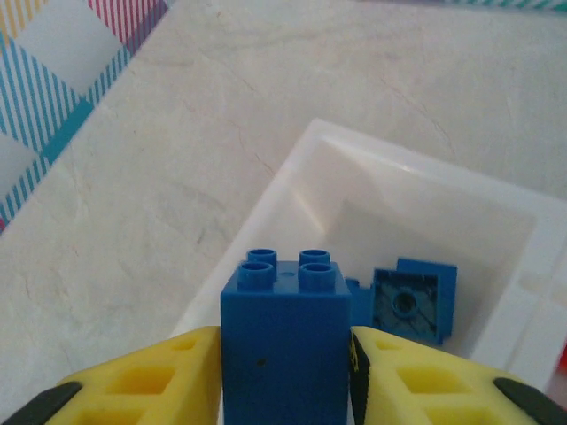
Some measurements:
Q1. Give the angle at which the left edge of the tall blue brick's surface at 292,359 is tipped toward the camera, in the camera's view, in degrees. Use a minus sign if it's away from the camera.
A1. -1

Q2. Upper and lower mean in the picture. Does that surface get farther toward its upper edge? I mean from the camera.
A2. no

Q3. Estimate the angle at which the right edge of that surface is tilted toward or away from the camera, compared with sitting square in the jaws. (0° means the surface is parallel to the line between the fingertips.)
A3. toward the camera by 3°

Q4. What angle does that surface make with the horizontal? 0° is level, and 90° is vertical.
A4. 33°

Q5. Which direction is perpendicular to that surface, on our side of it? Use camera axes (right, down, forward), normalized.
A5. [-0.04, 0.10, -0.99]

